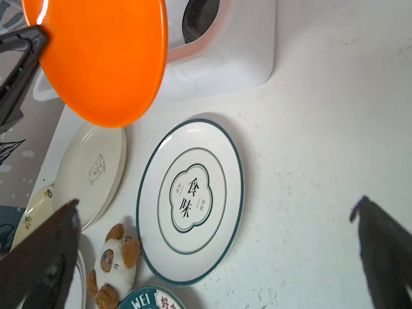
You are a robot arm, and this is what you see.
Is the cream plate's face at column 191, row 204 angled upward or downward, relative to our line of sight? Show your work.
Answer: Normal (right, down, forward): x=-0.63, y=-0.21, z=-0.75
Result: up
